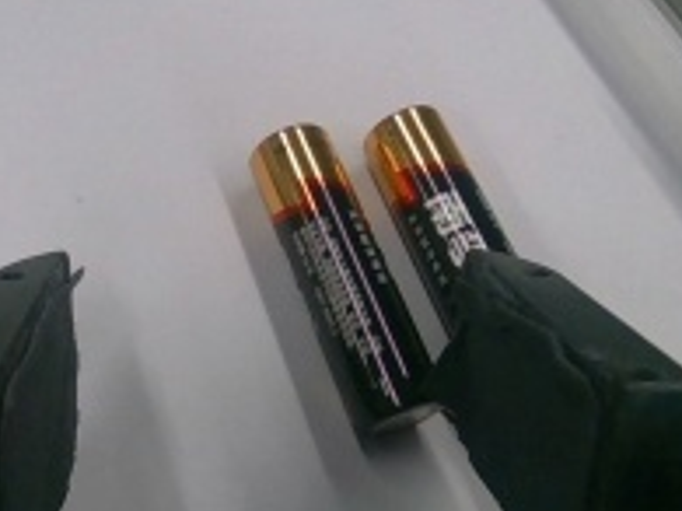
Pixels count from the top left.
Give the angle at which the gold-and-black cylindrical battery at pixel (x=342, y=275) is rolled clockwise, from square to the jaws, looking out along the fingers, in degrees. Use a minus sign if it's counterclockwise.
-22
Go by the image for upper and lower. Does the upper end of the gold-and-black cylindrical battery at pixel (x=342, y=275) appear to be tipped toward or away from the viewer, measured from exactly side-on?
Away from the viewer
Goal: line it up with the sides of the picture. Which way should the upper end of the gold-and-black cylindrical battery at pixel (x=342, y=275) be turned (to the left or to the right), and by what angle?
Turn it to the right by 22°
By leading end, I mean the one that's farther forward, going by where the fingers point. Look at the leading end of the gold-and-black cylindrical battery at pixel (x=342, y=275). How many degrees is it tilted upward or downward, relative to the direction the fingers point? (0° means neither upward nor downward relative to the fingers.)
Upward by 46°
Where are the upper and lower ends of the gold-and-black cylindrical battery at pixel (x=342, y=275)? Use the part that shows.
(x=283, y=129) and (x=403, y=426)
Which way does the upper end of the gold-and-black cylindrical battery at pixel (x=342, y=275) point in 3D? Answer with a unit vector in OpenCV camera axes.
(-0.35, -0.86, 0.37)
